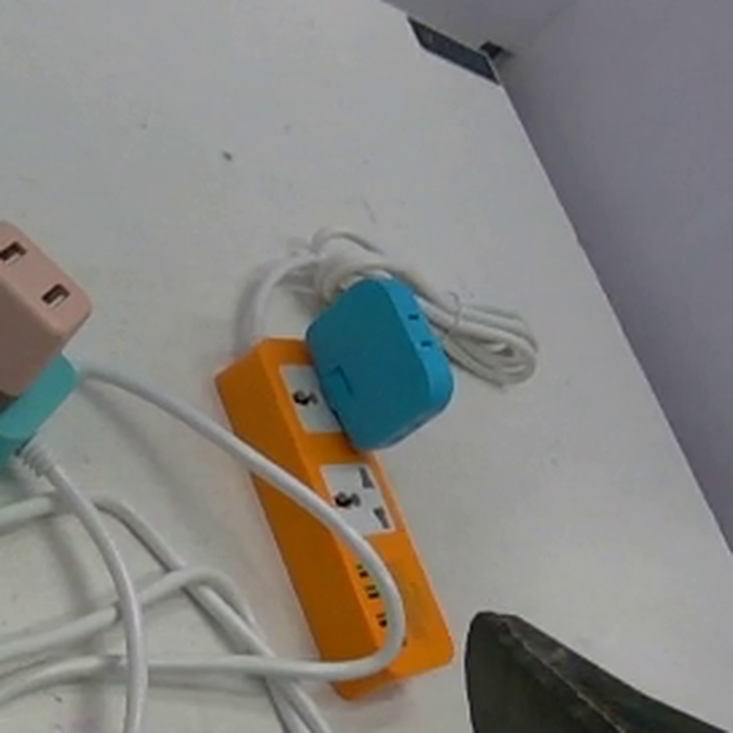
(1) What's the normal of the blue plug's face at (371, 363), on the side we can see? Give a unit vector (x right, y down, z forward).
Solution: (-0.63, 0.03, -0.77)
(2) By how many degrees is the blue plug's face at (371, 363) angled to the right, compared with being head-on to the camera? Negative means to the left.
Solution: -39
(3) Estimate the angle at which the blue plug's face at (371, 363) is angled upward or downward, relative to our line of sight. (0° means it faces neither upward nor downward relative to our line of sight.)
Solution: down by 2°
